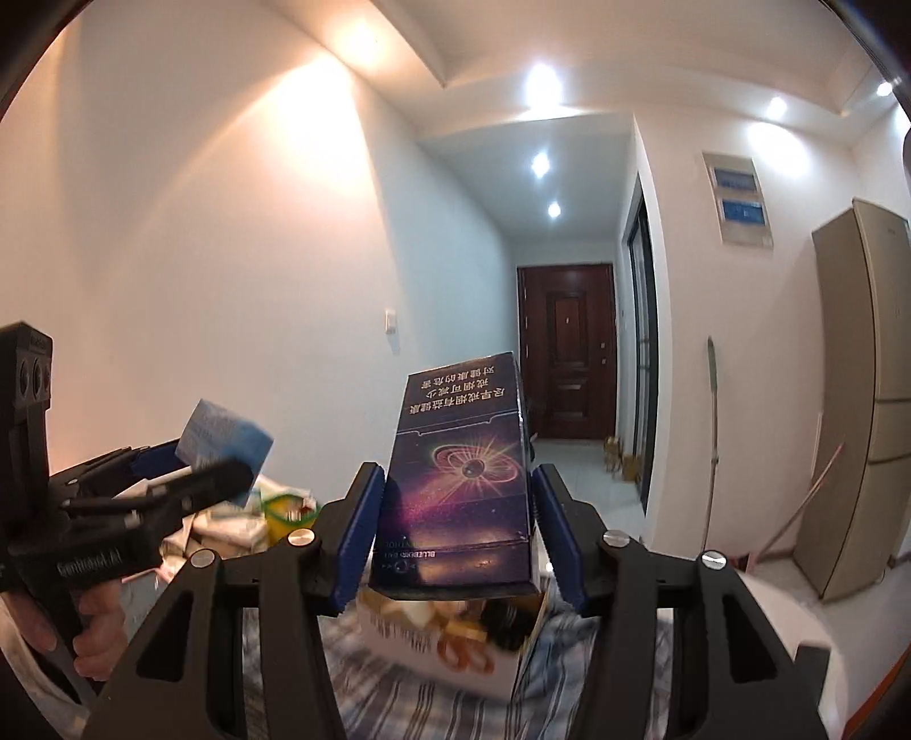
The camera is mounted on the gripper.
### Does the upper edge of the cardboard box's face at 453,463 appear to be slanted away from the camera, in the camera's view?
Yes.

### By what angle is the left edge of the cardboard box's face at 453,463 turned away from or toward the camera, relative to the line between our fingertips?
18 degrees away.

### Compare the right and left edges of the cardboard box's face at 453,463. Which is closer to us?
Right.

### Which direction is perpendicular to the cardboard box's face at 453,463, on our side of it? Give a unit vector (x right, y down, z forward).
(-0.30, -0.70, -0.65)

